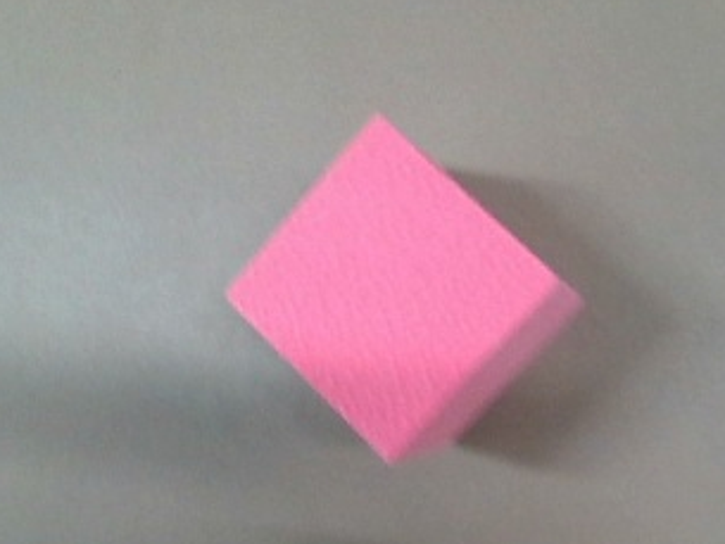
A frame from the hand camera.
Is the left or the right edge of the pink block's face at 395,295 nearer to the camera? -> right
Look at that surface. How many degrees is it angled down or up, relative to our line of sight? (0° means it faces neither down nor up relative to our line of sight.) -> up by 7 deg
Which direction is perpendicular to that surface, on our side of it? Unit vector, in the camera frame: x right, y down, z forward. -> x=-0.36, y=-0.15, z=-0.92
